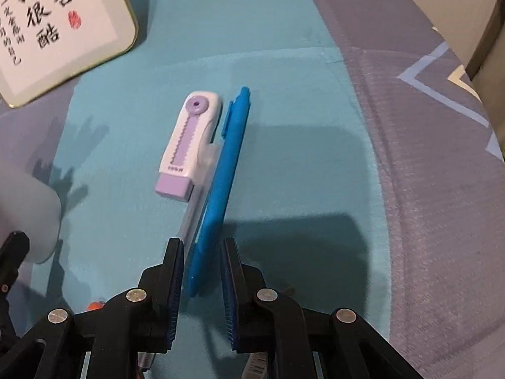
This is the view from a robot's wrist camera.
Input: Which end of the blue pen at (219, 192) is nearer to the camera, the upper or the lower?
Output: The lower end
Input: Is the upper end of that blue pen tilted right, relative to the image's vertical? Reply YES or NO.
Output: YES
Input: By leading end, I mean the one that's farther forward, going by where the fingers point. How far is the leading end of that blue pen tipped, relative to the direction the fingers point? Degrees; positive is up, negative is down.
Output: 56
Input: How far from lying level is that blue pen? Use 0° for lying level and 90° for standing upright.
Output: 0 degrees
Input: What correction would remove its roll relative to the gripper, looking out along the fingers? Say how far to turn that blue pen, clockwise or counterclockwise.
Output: Turn it 17 degrees counterclockwise
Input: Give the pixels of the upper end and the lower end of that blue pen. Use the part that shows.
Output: (244, 86) and (192, 297)
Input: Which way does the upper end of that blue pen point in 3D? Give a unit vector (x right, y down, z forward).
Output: x=0.19, y=-0.93, z=0.33
